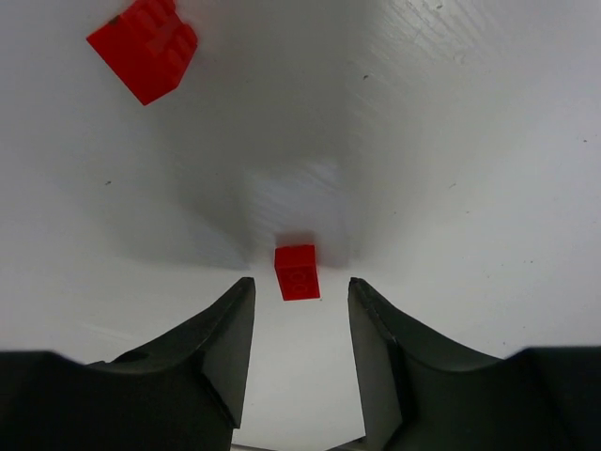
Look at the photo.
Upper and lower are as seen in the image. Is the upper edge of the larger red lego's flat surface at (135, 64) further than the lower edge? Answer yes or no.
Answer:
No.
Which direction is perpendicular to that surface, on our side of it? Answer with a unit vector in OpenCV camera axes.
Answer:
(0.11, 0.70, -0.71)
